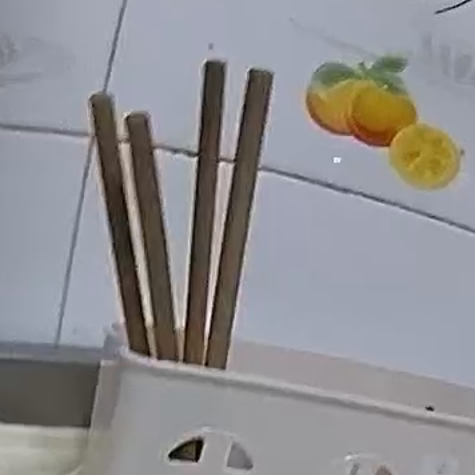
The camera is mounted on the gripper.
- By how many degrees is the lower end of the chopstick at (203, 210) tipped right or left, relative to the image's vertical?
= 4° left
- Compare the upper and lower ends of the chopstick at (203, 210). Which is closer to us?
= upper
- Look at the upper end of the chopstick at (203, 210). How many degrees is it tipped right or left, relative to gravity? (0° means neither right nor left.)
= 8° left
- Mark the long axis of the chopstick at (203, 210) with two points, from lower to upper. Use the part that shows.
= (192, 363) and (215, 60)
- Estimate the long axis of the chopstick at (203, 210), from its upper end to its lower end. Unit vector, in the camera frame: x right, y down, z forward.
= [-0.09, 0.97, 0.24]
